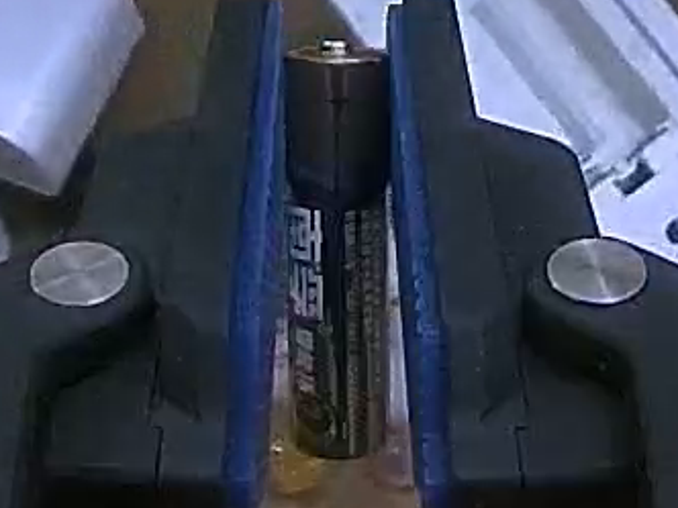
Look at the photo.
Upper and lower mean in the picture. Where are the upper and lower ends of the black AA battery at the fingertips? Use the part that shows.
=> x=339, y=39 and x=336, y=460
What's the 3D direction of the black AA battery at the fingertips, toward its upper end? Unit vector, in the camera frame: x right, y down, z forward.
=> (0.01, -0.94, -0.33)
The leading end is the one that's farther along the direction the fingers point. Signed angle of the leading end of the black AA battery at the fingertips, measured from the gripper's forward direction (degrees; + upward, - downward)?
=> 70
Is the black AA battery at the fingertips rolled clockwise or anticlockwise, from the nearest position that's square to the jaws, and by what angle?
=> 0°.
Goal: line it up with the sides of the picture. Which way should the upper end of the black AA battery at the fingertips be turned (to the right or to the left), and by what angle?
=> 0°.
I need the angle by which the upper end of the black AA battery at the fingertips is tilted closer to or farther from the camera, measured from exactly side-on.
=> 20° closer to the camera.
